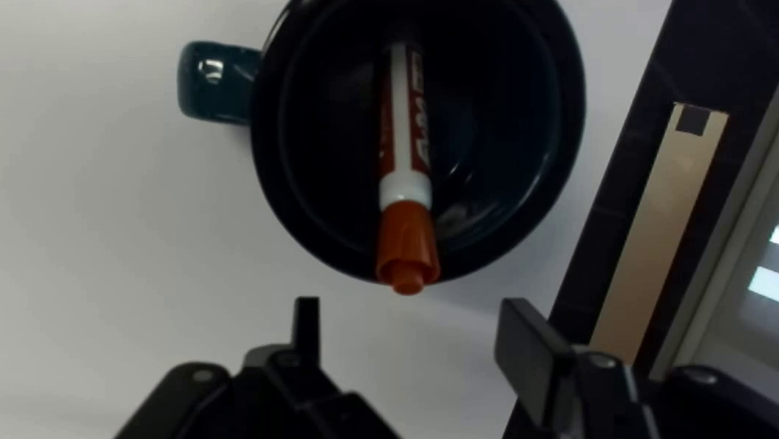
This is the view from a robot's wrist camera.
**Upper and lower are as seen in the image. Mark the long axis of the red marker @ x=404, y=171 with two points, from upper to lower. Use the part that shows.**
x=401, y=39 and x=407, y=294

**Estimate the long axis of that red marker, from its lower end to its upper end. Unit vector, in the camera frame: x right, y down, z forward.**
(-0.01, -0.81, 0.58)

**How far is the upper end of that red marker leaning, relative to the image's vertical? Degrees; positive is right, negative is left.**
-1

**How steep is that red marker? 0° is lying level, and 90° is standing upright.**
46 degrees

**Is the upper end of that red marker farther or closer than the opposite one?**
farther

